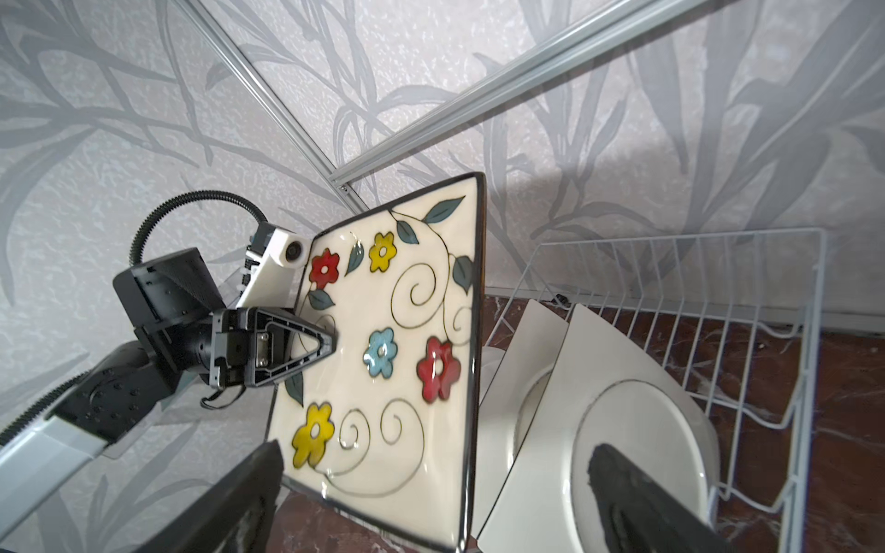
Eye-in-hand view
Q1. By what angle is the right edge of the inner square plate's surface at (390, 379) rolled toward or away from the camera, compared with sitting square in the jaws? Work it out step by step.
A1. Normal (right, down, forward): [-0.60, -0.33, -0.73]
Line between the fingertips: [1.00, 0.00, 0.05]
Result: Toward by 39°.

